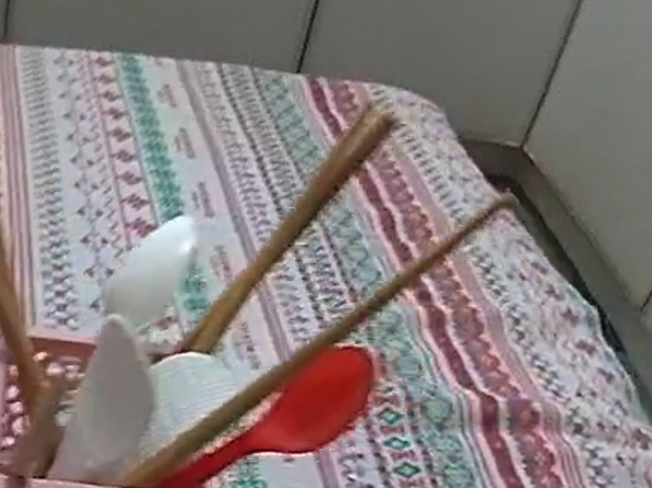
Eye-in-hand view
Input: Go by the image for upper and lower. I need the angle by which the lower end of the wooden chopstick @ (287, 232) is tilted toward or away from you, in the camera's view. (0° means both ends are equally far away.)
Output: 0 deg
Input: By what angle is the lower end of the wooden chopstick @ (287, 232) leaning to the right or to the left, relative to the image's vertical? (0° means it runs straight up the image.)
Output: Left by 39 deg
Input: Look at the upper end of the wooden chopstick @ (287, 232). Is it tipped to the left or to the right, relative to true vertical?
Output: Right
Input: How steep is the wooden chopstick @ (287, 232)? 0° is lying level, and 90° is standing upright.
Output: 52 deg
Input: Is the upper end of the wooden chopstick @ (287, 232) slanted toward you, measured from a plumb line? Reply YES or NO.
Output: NO
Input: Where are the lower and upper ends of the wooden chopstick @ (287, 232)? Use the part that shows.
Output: (188, 353) and (384, 110)
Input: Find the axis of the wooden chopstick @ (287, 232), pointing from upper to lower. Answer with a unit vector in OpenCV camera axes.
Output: [-0.64, 0.77, -0.03]
